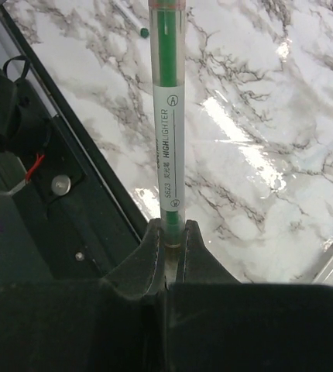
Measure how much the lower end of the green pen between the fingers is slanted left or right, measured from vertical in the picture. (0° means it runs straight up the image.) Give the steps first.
Ends: lower (173, 246); upper (166, 0)
Result: 2 degrees right.
